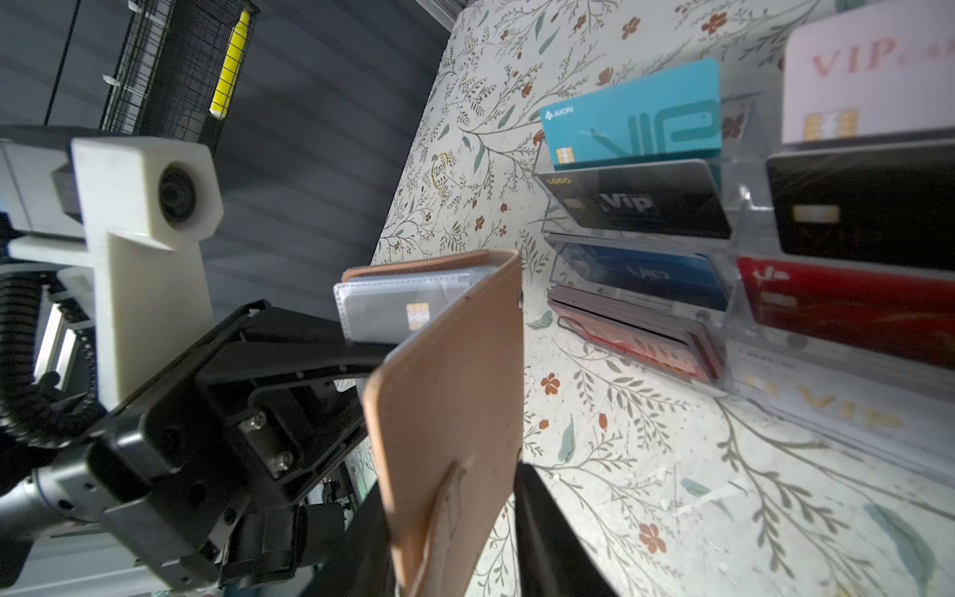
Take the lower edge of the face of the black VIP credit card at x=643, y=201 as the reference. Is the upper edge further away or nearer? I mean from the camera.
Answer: Nearer
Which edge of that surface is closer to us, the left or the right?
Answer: Right
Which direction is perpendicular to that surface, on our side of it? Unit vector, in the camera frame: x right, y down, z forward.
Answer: x=-0.47, y=0.87, z=-0.10
